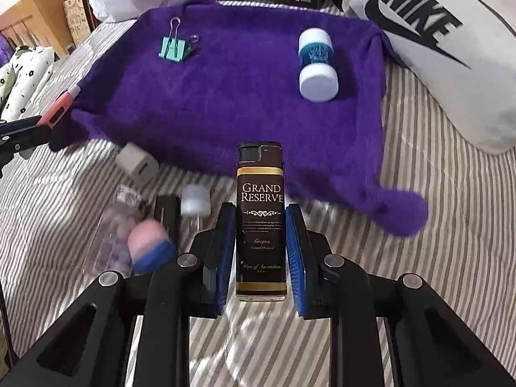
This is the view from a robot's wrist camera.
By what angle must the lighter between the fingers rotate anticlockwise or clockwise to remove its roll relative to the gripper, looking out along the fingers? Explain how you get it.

Ends: upper <259, 141>; lower <262, 301>
Axis, lower to upper (right, down, forward): x=-0.02, y=-0.98, z=0.20
Fingers: x=0.01, y=-0.43, z=0.90
Result: Turn it clockwise by 2°

